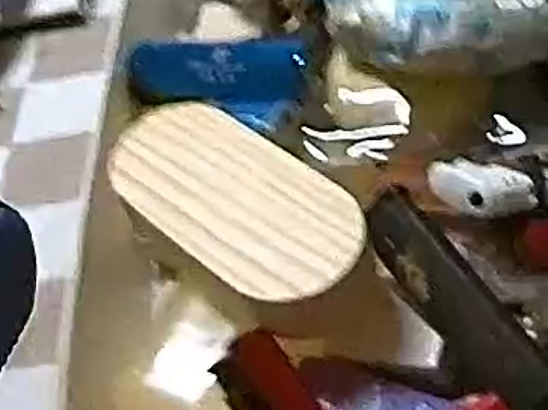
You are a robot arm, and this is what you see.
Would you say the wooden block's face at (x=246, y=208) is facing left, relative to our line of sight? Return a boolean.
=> true
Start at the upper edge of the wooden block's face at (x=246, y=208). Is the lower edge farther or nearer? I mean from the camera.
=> nearer
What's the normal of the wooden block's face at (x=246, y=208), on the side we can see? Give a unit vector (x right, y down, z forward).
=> x=-0.24, y=-0.60, z=-0.76
